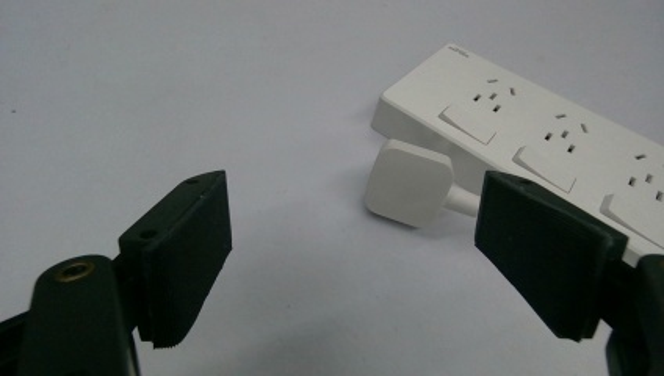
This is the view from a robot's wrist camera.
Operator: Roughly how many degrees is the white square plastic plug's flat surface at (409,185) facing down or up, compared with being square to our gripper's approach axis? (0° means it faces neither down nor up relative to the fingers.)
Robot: down by 6 degrees
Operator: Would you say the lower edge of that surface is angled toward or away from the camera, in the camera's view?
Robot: away
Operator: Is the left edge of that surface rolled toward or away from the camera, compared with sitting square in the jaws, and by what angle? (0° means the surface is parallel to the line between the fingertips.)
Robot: away by 14 degrees
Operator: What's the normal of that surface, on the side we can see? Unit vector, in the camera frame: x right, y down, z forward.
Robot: x=-0.25, y=0.39, z=-0.89
